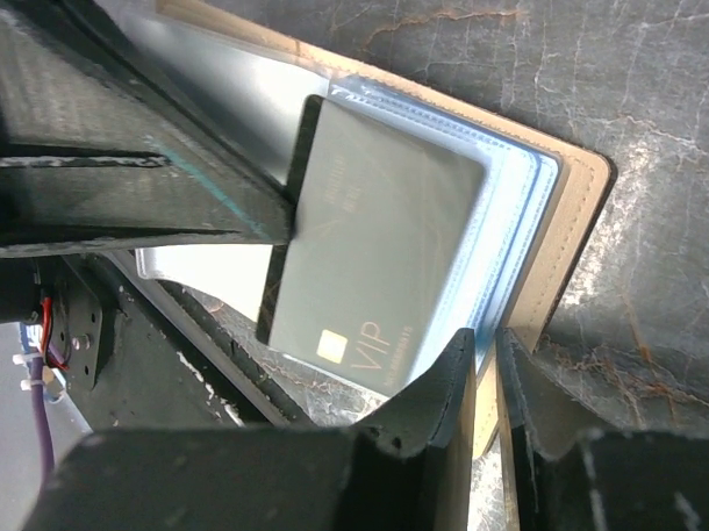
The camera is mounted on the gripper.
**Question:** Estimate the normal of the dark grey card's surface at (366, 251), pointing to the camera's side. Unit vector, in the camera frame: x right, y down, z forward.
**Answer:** x=-0.39, y=0.23, z=-0.89

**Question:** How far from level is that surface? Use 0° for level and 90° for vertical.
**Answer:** 25 degrees.

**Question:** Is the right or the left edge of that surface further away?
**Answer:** The left edge.

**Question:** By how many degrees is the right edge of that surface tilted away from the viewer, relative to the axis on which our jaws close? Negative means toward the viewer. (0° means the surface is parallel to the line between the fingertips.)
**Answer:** -8

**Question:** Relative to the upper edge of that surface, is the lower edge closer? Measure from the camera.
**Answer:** Nope.

